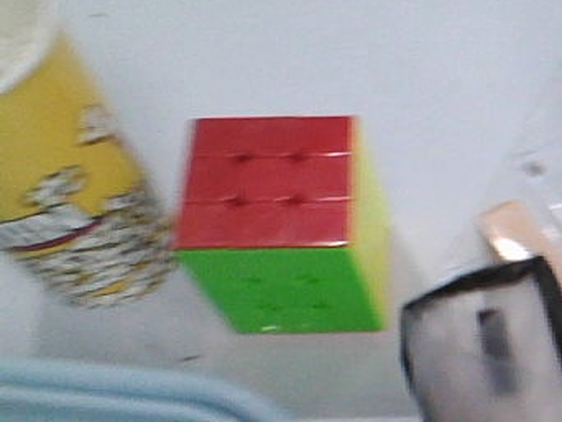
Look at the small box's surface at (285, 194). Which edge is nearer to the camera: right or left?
The right edge
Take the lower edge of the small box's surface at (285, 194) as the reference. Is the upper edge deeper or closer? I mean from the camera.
Deeper
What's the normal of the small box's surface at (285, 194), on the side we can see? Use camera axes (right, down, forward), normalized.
x=-0.23, y=-0.59, z=-0.77
